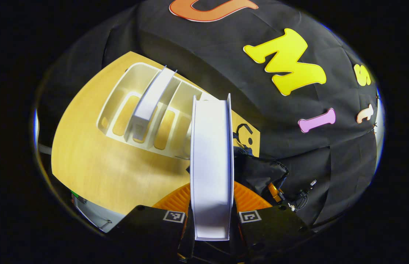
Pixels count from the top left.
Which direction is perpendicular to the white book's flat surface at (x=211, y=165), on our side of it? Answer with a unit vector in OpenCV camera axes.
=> [-0.05, -0.30, -0.95]
